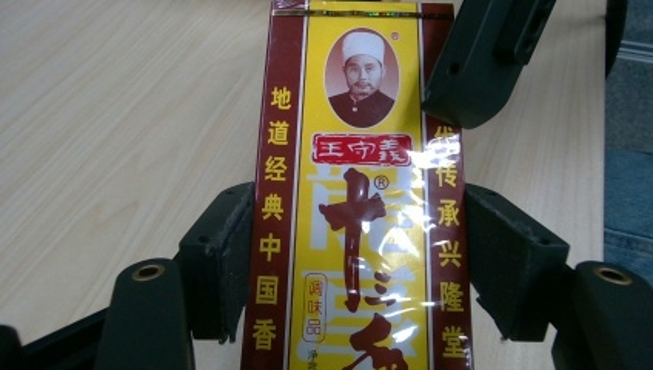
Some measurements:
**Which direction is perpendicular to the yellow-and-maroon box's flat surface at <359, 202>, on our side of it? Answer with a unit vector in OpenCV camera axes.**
[0.00, -0.24, -0.97]

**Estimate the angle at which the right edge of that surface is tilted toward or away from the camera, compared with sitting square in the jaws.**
0 degrees

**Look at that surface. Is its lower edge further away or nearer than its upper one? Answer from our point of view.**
nearer

